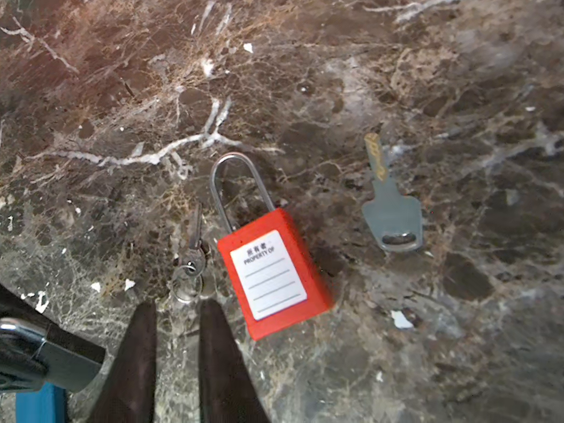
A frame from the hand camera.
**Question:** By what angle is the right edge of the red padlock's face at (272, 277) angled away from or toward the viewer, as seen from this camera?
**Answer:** 17 deg toward

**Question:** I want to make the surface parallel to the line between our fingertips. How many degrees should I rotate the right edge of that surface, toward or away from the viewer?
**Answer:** turn it 32 deg away from the viewer

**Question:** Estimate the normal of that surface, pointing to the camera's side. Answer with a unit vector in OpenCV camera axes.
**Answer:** x=-0.26, y=-0.11, z=-0.96

